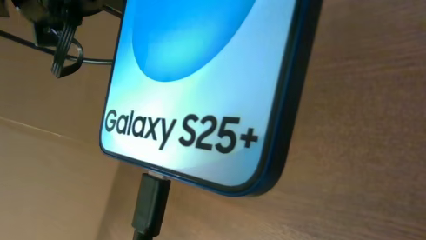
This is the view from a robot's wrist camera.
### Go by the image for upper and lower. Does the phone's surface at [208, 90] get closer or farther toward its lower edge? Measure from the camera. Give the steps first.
Normal (right, down, forward): (-0.57, -0.20, -0.80)
Result: closer

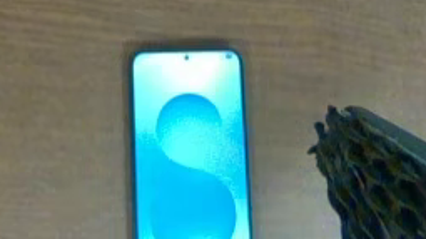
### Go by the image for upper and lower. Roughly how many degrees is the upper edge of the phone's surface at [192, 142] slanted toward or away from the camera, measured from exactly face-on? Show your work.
Normal (right, down, forward): (0.30, 0.13, -0.94)
Result: 10 degrees toward the camera

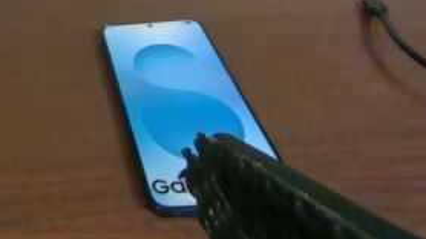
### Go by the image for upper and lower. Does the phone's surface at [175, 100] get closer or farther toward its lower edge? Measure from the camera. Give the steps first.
Normal (right, down, forward): (0.16, -0.69, -0.71)
Result: closer

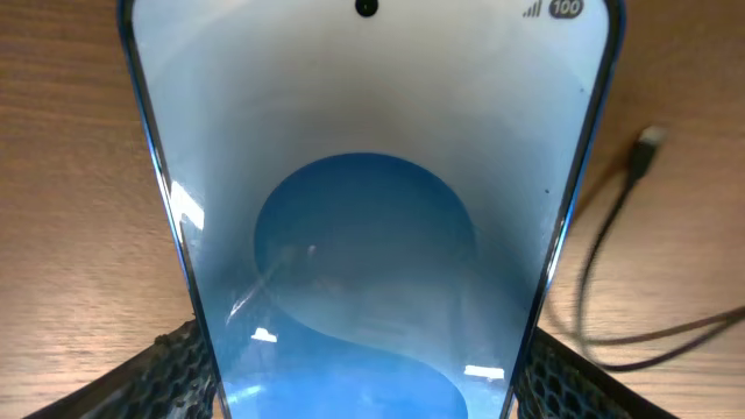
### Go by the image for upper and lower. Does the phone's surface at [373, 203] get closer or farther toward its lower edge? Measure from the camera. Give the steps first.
Normal (right, down, forward): (-0.04, 0.43, -0.90)
Result: farther

